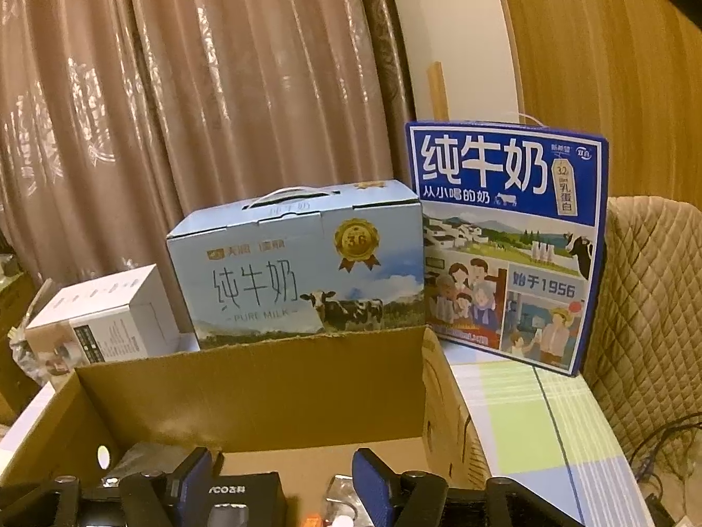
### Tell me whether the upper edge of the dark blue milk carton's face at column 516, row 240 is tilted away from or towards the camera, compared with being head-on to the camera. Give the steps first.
Normal (right, down, forward): [-0.54, 0.36, -0.77]
Result: towards the camera

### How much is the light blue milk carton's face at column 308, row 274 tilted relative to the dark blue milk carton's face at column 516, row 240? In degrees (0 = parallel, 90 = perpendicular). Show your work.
Normal (right, down, forward): [0.09, 0.36, -0.93]
Other normal: [-0.54, 0.36, -0.77]
Result: 38°

